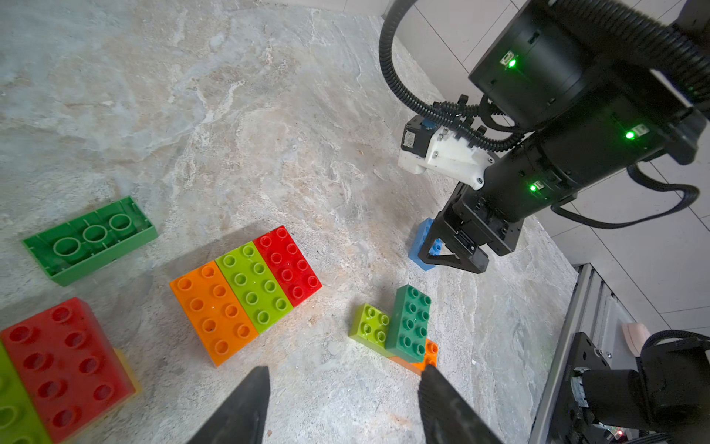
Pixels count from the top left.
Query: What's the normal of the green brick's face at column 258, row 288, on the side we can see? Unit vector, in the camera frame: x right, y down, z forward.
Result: x=0.44, y=-0.46, z=-0.77
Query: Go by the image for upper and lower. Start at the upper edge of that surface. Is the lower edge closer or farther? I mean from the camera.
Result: closer
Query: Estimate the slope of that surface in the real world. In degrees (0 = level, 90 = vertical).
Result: 1 degree
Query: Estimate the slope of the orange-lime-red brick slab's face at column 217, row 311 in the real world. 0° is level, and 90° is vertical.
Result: 1 degree
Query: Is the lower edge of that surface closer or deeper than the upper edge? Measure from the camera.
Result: closer
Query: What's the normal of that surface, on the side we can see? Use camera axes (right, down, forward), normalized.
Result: x=0.44, y=-0.48, z=-0.76
